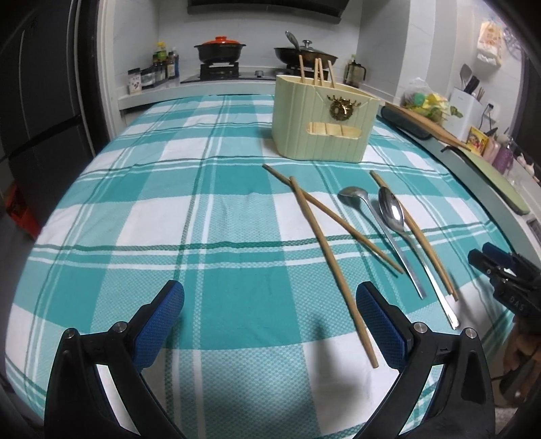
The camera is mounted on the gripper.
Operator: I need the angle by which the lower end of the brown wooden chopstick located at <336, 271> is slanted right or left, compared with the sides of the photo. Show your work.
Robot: Ends: lower <376, 367>; upper <289, 177>
Result: 24 deg right
